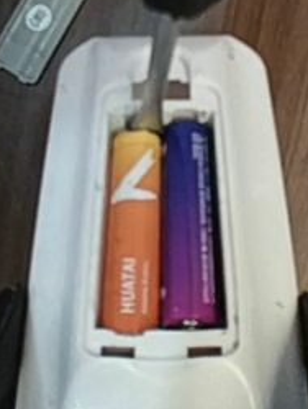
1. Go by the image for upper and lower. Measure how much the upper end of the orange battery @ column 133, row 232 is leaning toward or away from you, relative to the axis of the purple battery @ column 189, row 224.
2° away
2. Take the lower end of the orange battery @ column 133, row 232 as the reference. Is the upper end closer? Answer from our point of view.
no
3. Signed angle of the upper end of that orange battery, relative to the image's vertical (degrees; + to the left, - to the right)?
-2
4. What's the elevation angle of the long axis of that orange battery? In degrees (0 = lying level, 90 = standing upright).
31°
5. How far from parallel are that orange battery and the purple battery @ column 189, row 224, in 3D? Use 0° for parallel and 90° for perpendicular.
2°
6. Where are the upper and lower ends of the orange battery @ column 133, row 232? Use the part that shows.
column 136, row 131 and column 130, row 333
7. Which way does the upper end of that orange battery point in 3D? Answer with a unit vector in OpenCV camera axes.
x=0.01, y=-0.87, z=0.49
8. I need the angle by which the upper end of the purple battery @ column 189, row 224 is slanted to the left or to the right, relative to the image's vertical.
1° left
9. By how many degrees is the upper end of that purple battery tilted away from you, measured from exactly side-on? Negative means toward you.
26
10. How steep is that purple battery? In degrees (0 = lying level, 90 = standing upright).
30°
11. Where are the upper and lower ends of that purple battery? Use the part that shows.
column 188, row 121 and column 190, row 327
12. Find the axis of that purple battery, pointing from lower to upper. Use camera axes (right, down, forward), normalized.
x=0.02, y=-0.89, z=0.46
